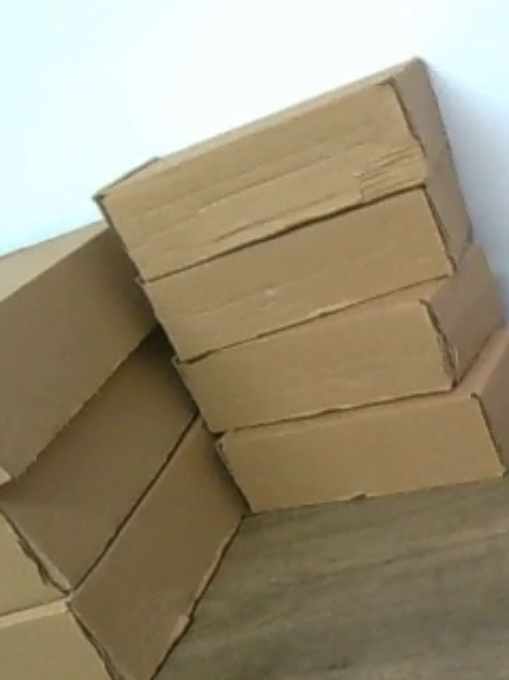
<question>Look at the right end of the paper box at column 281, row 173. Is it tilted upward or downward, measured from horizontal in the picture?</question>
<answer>upward</answer>
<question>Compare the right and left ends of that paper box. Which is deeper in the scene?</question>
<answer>the left end</answer>
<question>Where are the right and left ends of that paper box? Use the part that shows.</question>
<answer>column 441, row 114 and column 117, row 236</answer>
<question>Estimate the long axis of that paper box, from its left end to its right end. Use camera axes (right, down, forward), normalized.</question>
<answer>[0.85, -0.30, -0.43]</answer>
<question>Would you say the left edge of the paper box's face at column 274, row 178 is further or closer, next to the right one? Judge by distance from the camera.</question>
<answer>further</answer>
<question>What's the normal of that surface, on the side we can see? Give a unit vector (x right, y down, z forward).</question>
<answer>[-0.36, 0.27, -0.89]</answer>
